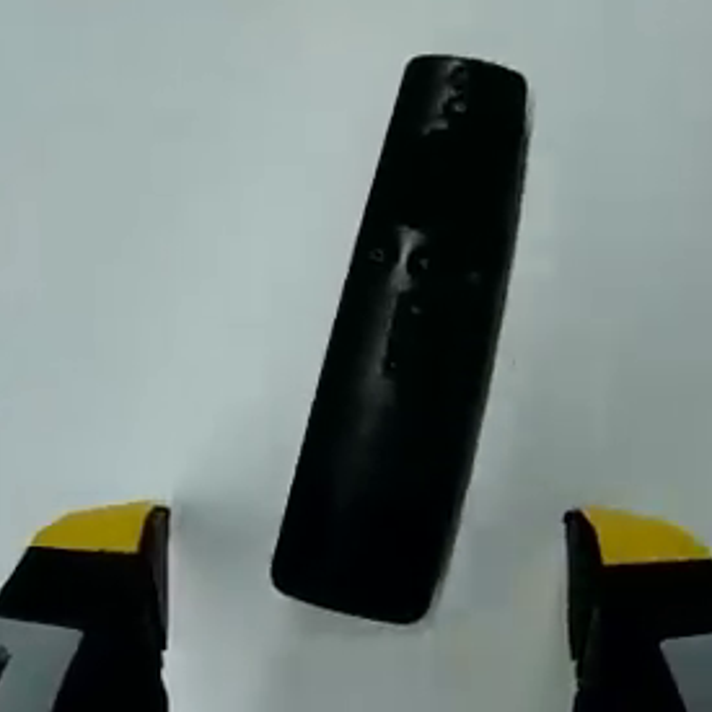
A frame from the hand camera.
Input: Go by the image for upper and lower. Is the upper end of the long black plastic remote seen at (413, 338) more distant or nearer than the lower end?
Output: more distant
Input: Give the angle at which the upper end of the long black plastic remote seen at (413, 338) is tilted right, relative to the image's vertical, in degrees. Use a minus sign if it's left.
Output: 13
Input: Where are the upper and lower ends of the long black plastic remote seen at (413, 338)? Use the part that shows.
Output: (470, 60) and (345, 612)
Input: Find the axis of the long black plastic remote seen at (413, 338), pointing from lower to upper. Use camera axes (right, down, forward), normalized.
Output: x=0.24, y=-0.96, z=0.14
